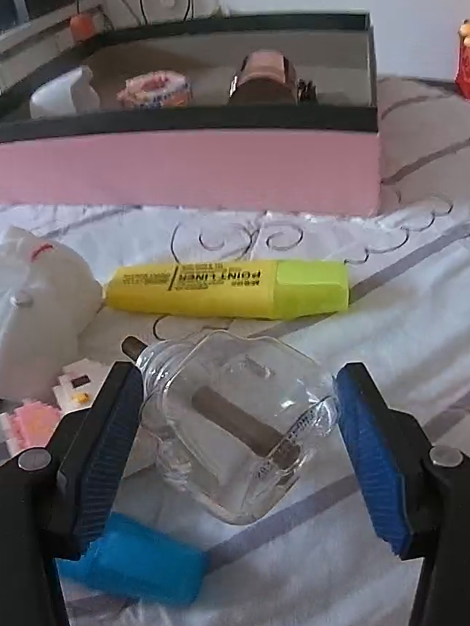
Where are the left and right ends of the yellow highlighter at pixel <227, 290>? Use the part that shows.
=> <105, 291> and <348, 287>
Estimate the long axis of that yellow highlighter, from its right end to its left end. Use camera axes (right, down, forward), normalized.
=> [-0.97, 0.01, 0.23]
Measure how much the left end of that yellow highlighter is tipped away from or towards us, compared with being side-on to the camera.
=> away from us by 16°
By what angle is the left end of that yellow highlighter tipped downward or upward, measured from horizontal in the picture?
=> downward by 1°
